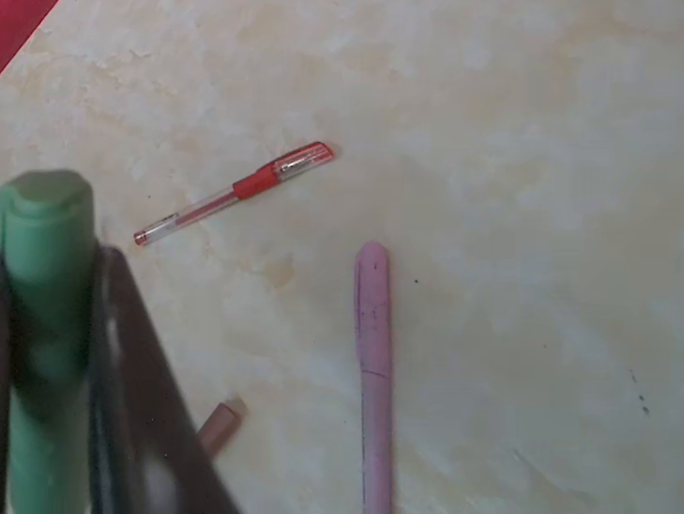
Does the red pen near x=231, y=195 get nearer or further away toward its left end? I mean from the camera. further away
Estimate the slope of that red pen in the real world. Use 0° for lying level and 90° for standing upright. 2°
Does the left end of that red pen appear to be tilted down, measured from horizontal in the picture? yes
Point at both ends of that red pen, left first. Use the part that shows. x=133, y=243 and x=331, y=146
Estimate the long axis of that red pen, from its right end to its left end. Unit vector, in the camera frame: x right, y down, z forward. x=-0.87, y=0.40, z=0.28
